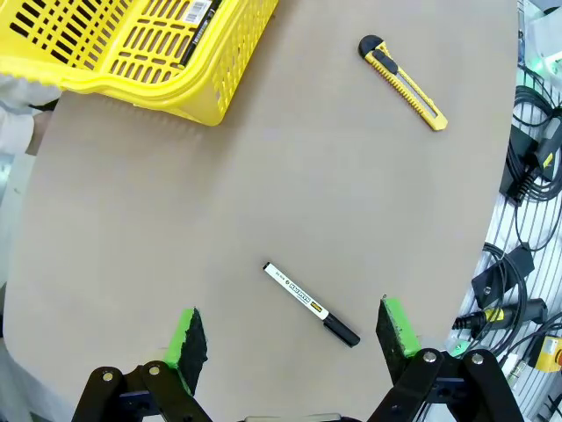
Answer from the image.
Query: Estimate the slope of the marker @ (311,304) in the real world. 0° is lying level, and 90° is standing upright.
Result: 3°.
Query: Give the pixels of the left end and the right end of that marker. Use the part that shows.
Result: (266,264) and (357,344)
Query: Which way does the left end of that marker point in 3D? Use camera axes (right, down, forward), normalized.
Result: (-0.74, -0.67, 0.07)
